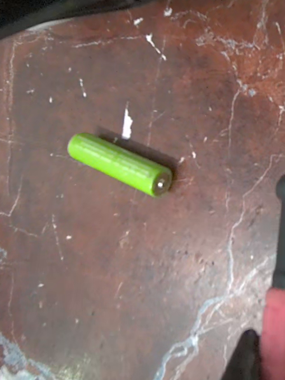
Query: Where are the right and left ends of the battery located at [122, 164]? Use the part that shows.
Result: [169, 187] and [70, 140]
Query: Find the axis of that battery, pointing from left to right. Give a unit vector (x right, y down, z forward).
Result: [0.71, 0.37, -0.61]
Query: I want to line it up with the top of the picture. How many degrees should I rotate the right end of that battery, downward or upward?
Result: turn it up by 26 degrees
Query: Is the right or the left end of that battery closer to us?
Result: right
